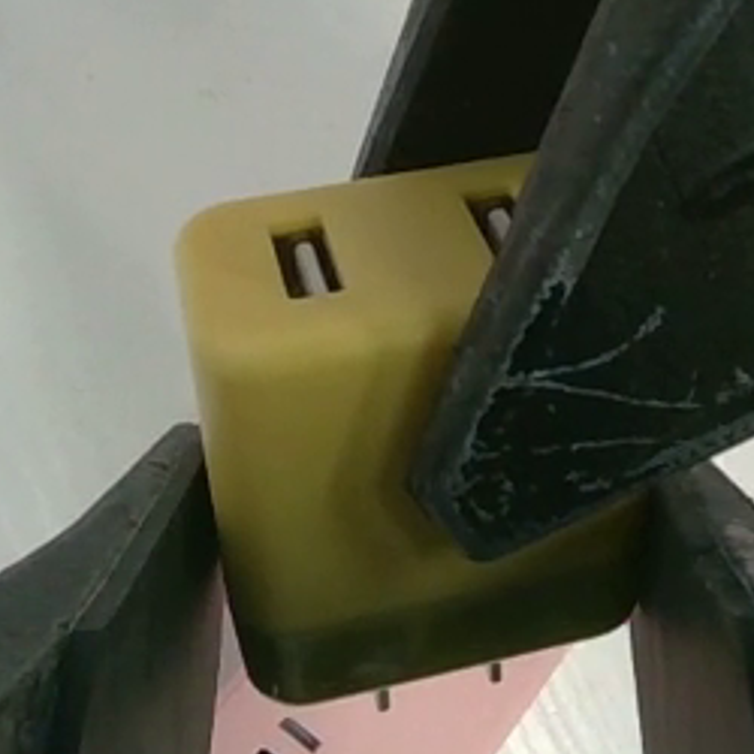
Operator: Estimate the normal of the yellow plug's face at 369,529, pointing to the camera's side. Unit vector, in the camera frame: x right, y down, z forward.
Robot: x=0.19, y=0.57, z=-0.80
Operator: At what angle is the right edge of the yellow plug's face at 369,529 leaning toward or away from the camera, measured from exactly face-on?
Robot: 14 degrees away from the camera
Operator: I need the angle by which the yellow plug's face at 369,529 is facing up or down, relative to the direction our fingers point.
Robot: 18 degrees up
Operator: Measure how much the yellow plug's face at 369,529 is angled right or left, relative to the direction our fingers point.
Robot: 14 degrees right
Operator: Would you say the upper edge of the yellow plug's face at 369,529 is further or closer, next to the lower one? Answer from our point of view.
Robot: closer
